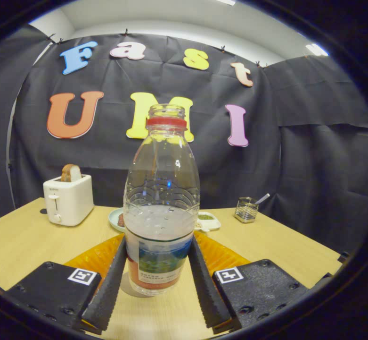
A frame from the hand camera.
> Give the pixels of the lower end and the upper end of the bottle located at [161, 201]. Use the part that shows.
[153, 295] and [167, 104]
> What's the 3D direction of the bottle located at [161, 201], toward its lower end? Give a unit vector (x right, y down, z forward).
[-0.05, 1.00, -0.04]
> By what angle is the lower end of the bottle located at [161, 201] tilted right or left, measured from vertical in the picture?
4 degrees left
